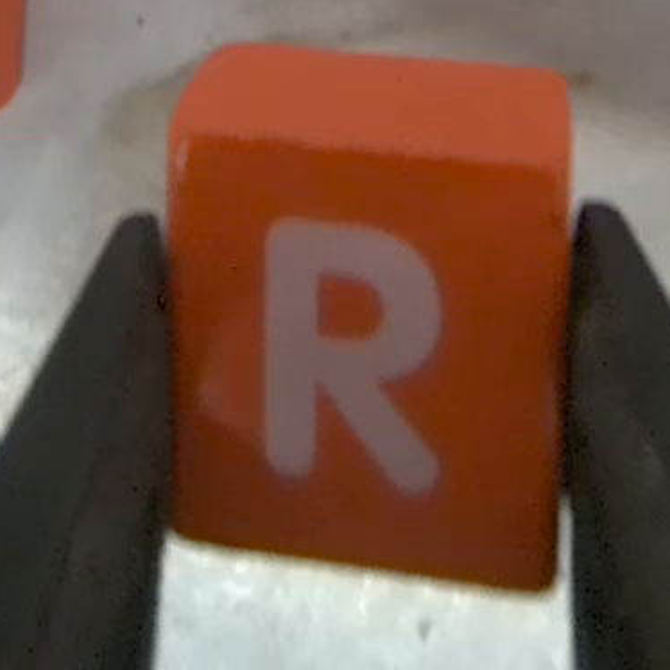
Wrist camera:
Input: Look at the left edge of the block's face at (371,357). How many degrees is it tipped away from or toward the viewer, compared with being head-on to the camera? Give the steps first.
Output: Normal (right, down, forward): [-0.11, 0.48, -0.87]
Result: away by 6 degrees
